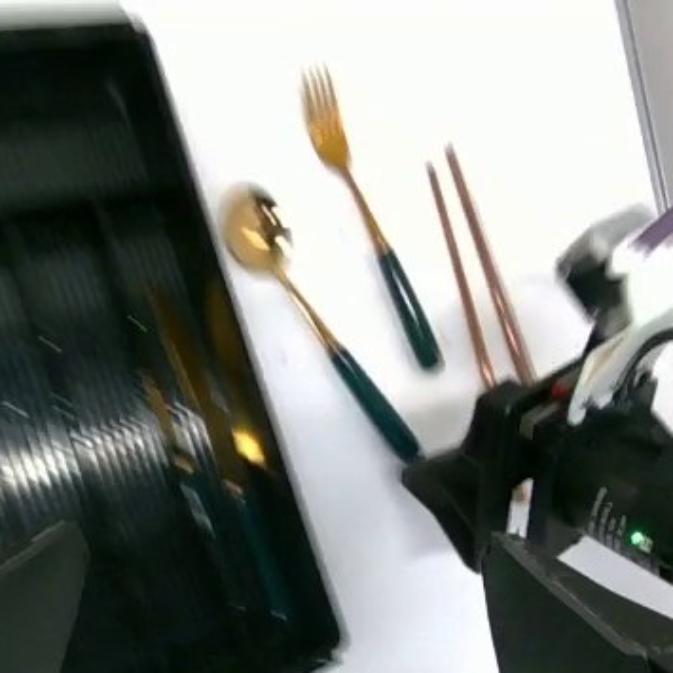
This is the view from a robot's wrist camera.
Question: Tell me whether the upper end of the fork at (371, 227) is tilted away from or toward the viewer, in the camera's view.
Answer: away

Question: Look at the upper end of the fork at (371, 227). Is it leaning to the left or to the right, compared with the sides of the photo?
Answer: left

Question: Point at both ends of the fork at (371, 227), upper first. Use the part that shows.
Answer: (301, 74) and (435, 367)

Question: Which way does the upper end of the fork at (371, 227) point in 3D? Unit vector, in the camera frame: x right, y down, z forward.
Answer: x=-0.42, y=-0.90, z=0.07

